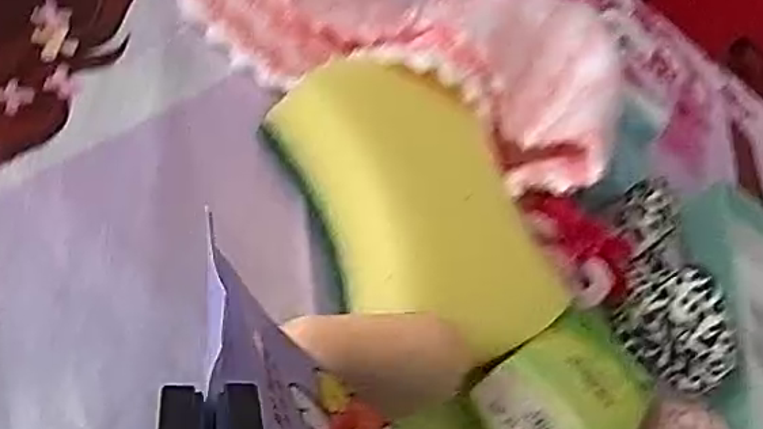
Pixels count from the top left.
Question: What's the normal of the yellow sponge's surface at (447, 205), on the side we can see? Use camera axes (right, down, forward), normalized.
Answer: [0.57, -0.46, -0.68]

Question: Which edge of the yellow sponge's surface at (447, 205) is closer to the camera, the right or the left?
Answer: left

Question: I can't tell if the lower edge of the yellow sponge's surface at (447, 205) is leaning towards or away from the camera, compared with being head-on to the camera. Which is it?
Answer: towards

